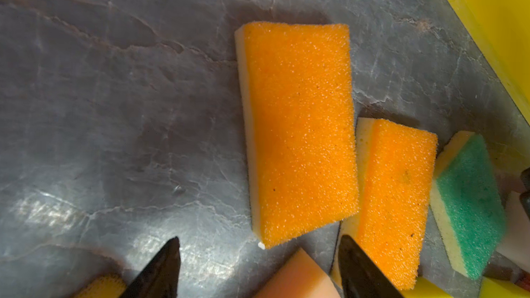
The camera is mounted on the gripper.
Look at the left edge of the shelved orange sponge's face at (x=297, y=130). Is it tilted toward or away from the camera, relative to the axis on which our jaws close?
toward the camera

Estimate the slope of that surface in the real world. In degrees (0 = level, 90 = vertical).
1 degree

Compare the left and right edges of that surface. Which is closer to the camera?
the left edge

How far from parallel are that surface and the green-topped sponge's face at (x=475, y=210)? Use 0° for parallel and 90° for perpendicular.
3 degrees

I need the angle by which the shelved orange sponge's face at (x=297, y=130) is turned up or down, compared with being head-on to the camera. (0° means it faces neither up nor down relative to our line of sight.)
down by 7 degrees

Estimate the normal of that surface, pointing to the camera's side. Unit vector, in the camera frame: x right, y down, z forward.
(0.41, 0.16, -0.90)

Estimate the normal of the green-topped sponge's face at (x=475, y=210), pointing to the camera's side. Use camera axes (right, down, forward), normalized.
(0.39, 0.21, -0.90)

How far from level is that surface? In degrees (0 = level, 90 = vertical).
3 degrees

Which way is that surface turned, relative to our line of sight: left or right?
right

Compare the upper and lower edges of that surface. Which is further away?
the lower edge

